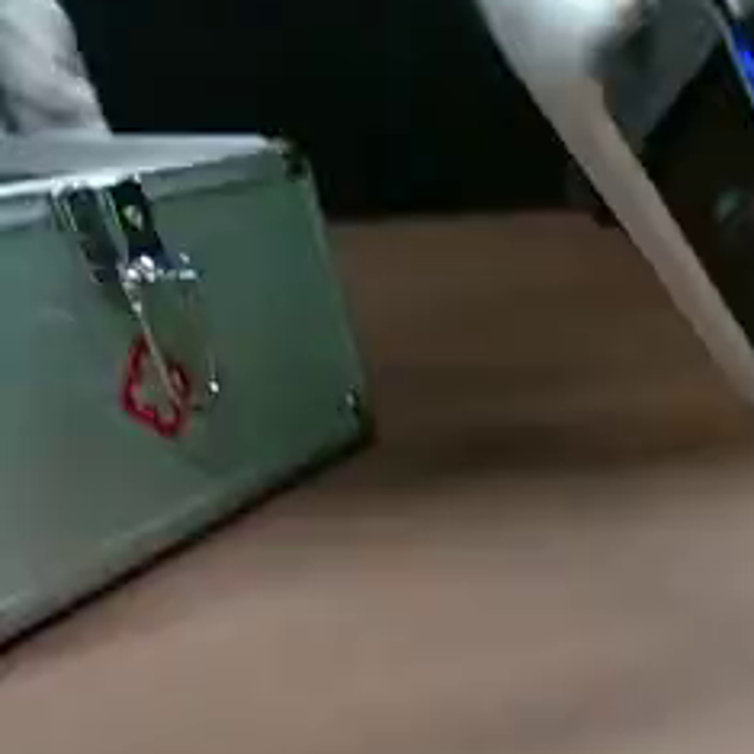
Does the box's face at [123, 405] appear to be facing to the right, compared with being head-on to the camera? Yes.
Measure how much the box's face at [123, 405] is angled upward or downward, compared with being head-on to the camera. Upward by 2°.
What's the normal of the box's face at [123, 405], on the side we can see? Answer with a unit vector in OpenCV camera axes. (0.85, -0.02, -0.52)
